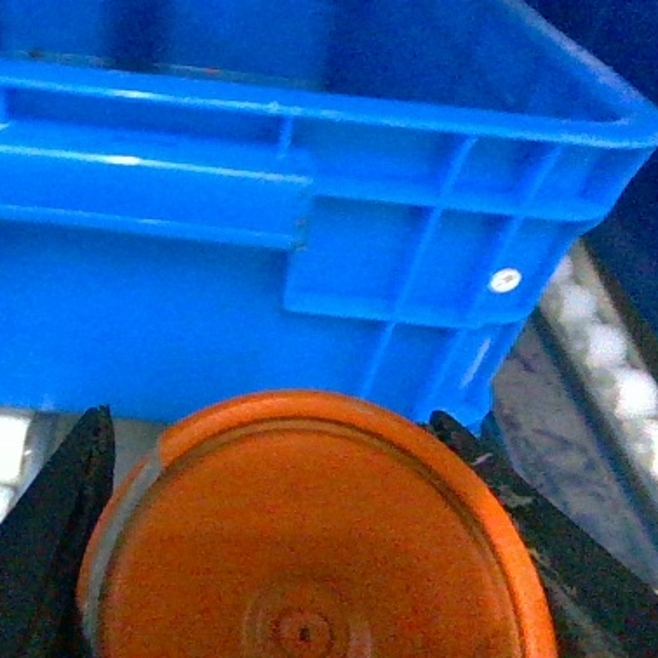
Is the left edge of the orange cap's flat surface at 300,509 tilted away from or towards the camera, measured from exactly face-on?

Towards.

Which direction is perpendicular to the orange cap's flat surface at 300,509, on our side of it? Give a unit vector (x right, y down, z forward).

(0.21, -0.29, -0.93)

